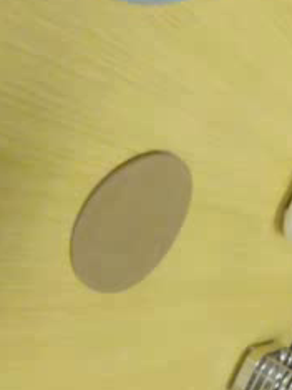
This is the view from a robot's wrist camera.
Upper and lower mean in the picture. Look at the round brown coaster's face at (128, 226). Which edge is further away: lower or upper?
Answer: Lower.
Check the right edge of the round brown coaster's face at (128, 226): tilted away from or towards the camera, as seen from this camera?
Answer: Away.
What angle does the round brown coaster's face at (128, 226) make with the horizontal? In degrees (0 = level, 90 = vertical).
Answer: 0 degrees.
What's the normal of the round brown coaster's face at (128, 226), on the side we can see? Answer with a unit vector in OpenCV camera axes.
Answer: x=0.66, y=0.41, z=-0.63
